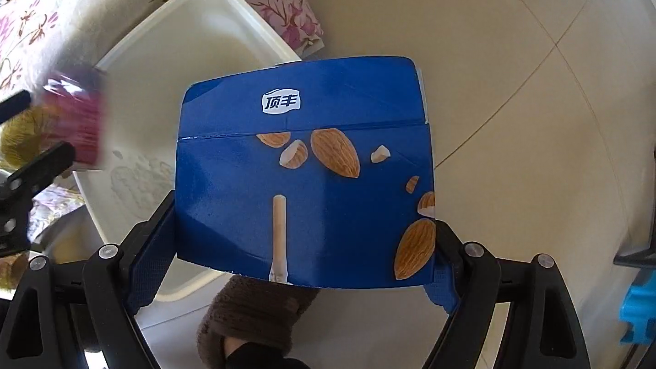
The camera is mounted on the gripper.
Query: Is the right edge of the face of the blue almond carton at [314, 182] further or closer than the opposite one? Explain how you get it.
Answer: Normal (right, down, forward): (-0.17, -0.04, -0.98)
Result: closer
